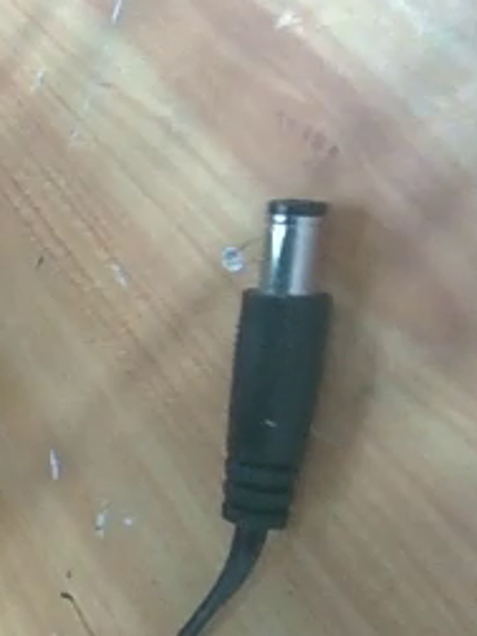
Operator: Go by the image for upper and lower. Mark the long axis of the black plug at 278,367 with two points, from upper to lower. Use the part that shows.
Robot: 297,200 and 259,531
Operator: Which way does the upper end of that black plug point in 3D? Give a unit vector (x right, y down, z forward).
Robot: [0.08, -0.99, -0.13]
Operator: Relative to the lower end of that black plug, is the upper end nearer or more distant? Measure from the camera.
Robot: Nearer.
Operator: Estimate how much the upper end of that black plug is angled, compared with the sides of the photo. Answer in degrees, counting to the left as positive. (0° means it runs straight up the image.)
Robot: -6
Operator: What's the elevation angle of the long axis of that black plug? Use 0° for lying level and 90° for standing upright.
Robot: 0 deg.
